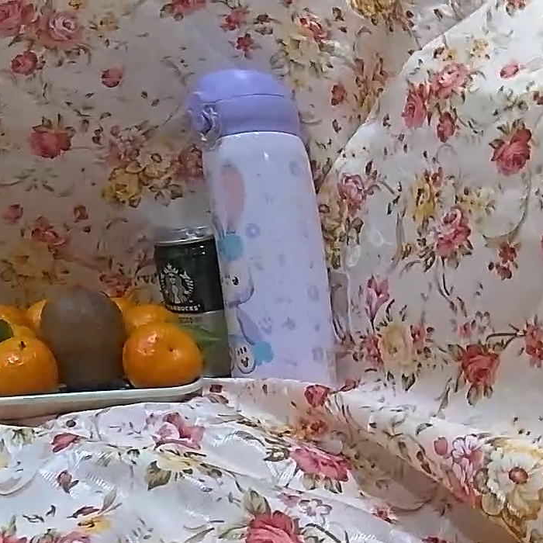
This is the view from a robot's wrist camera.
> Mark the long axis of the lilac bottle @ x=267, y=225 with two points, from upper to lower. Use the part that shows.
x=228, y=69 and x=290, y=386
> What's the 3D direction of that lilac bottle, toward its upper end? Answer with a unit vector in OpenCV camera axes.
x=-0.13, y=-0.99, z=0.01
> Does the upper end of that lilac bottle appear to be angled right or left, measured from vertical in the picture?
Left
